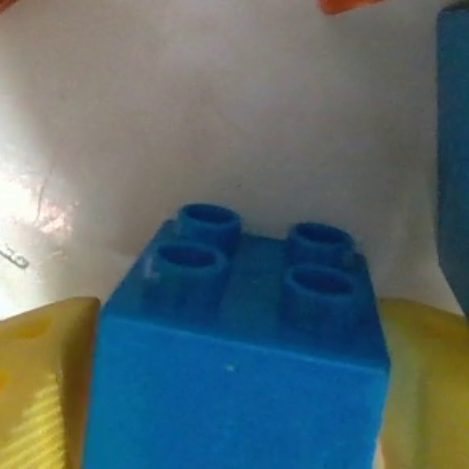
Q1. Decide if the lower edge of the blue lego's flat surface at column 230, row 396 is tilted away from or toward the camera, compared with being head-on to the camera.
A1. away

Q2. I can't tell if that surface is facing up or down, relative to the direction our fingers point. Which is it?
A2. up

